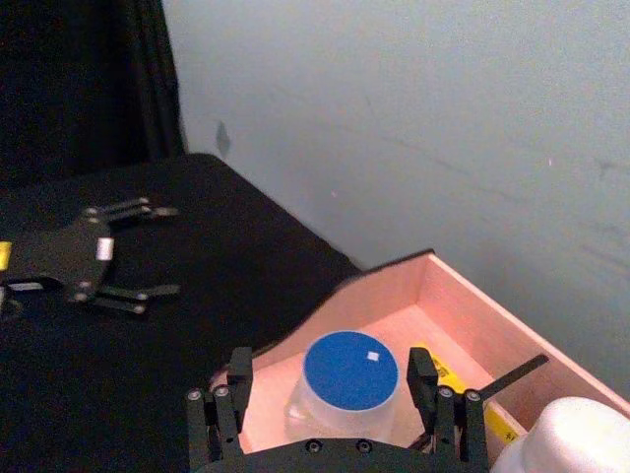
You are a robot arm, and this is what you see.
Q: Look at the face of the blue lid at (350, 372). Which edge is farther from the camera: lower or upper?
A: Upper.
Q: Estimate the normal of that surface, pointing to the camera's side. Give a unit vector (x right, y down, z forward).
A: [-0.02, -0.85, -0.52]
